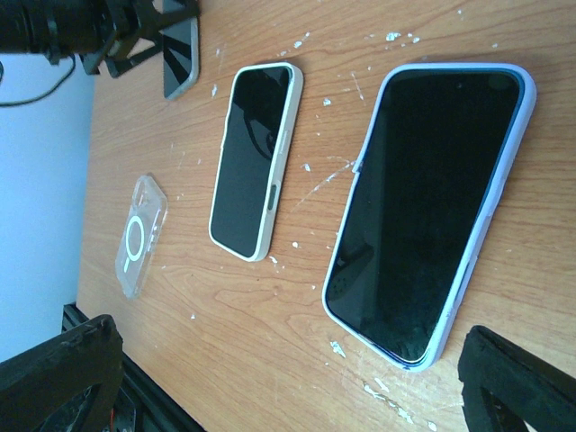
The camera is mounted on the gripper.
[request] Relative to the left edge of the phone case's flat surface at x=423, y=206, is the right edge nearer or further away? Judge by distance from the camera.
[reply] Nearer
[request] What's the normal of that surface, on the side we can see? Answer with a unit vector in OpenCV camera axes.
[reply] (-0.72, -0.04, -0.69)
